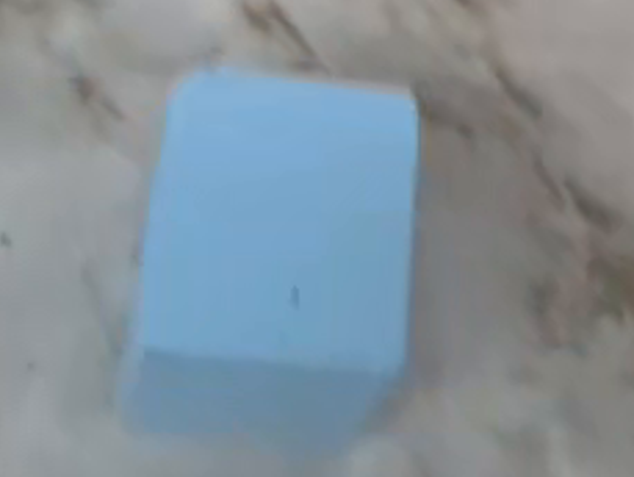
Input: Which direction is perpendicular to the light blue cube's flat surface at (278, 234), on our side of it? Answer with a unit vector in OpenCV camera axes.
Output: (0.13, -0.27, -0.95)
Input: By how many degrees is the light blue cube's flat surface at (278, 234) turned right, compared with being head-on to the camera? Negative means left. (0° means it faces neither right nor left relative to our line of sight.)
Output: 7
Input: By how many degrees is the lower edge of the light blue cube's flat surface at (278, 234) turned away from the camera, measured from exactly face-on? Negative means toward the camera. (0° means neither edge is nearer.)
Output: -16
